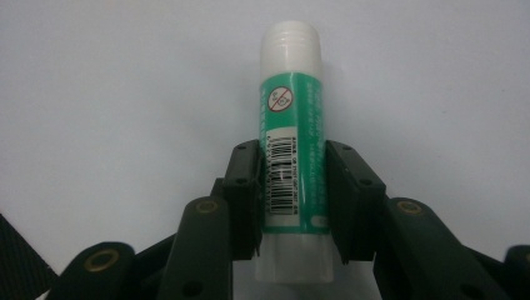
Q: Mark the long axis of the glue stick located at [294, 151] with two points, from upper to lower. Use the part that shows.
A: [290, 21] and [298, 283]
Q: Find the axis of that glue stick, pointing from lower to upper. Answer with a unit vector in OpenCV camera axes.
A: x=0.01, y=-0.95, z=0.31
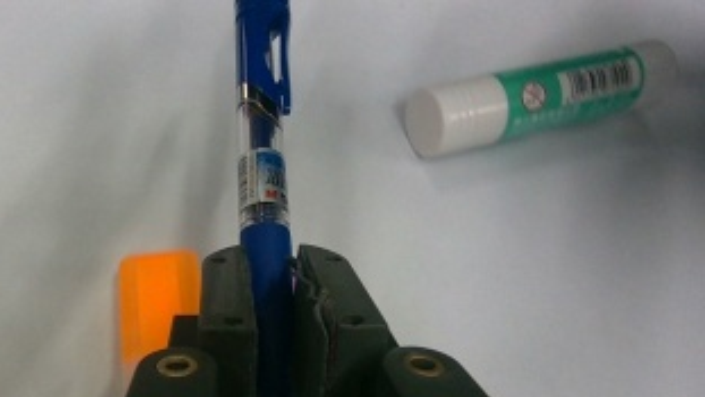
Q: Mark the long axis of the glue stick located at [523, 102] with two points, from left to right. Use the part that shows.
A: [406, 128] and [676, 66]
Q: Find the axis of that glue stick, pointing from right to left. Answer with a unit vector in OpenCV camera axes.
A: x=-0.92, y=0.21, z=-0.34
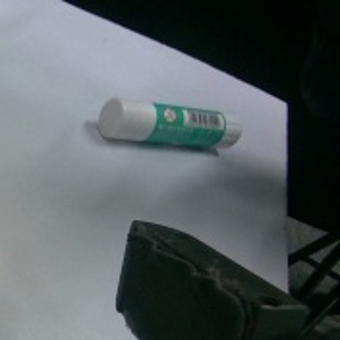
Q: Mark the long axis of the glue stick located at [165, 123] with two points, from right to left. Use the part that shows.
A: [240, 132] and [99, 116]
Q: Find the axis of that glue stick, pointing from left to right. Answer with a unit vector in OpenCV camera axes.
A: x=0.76, y=0.11, z=0.65
